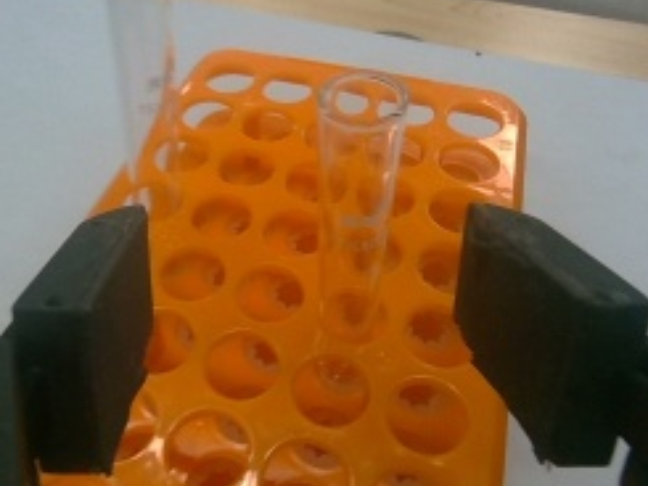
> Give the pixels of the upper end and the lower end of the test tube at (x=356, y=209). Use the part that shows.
(x=362, y=72) and (x=349, y=341)
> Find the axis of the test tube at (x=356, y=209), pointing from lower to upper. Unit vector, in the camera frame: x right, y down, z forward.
[-0.01, -0.64, -0.76]
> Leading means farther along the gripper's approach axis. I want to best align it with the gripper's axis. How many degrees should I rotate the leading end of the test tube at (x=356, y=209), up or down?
Turn it 57 deg up
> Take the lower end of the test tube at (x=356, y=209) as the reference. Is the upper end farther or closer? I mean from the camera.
Closer
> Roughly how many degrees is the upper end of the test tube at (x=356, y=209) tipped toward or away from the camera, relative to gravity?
1 deg toward
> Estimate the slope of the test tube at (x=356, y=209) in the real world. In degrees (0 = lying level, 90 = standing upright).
86 deg
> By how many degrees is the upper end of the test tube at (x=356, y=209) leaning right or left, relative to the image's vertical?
3 deg right
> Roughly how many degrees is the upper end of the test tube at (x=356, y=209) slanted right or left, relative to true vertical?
4 deg left
